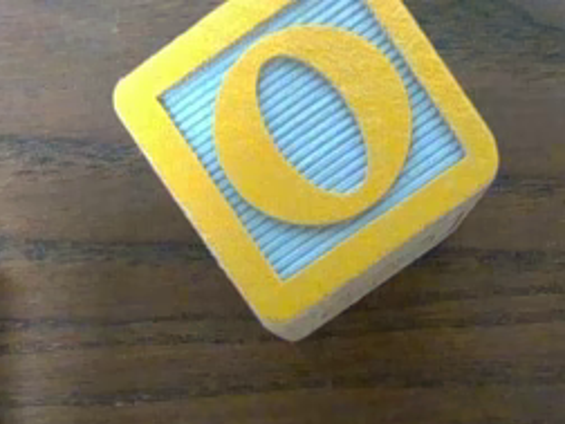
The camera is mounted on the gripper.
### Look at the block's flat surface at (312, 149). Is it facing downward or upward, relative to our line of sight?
Upward.

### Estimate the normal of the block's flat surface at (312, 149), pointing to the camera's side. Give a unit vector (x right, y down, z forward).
x=-0.07, y=-0.21, z=-0.98

